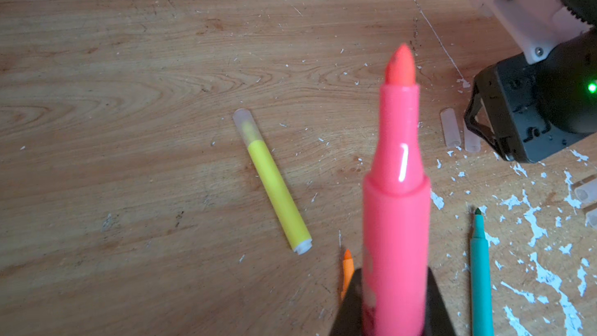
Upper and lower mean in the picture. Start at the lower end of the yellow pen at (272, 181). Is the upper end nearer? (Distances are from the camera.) no
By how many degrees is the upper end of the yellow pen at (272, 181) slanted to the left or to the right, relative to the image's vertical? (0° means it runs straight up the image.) 26° left
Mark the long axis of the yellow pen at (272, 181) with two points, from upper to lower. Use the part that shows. (238, 109) and (306, 251)
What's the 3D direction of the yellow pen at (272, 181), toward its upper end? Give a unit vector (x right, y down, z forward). (-0.45, -0.80, 0.40)
